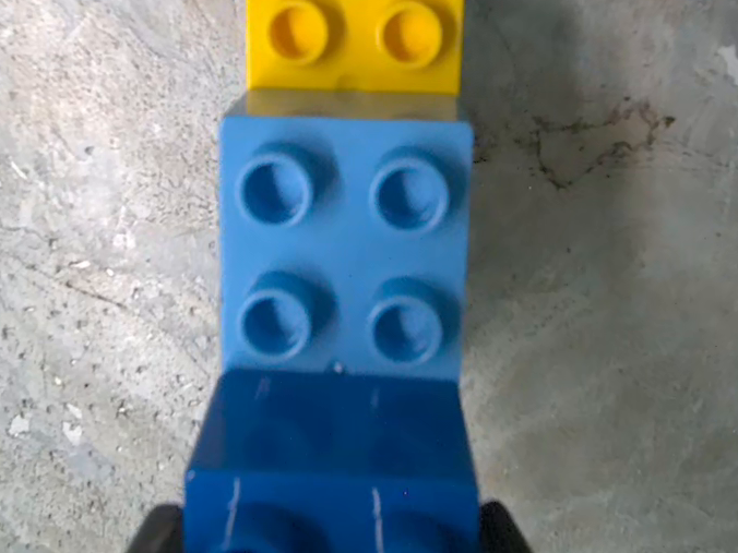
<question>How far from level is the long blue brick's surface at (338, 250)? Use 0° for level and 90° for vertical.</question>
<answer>10 degrees.</answer>
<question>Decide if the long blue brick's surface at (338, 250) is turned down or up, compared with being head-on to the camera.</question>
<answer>Down.</answer>
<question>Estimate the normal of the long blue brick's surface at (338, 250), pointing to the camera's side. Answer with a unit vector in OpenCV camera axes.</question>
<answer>x=0.03, y=0.27, z=-0.96</answer>
